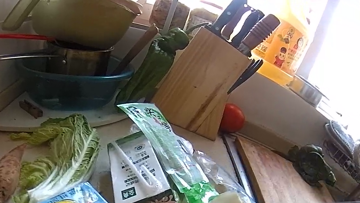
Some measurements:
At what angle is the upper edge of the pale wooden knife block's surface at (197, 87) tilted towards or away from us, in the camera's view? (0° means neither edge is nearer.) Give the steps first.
Normal (right, down, forward): x=-0.08, y=0.31, z=-0.95
Result: towards us by 15 degrees
